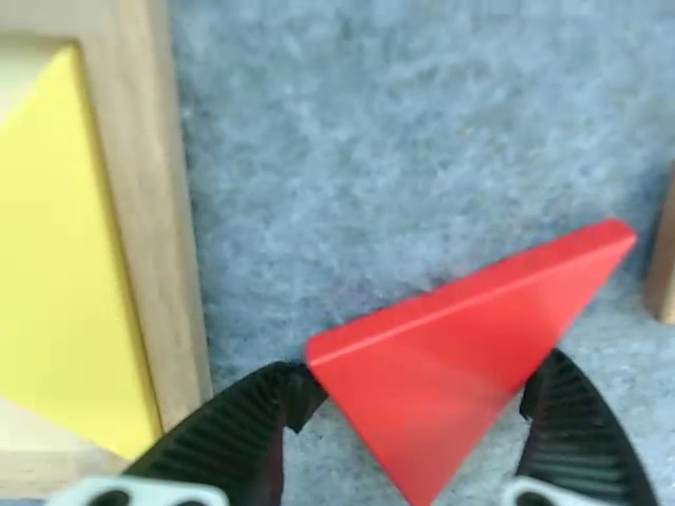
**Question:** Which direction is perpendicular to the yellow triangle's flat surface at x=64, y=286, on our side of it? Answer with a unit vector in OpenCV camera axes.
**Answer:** [0.01, 0.54, -0.84]

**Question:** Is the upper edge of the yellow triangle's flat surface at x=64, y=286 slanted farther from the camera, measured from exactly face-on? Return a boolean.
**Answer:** False

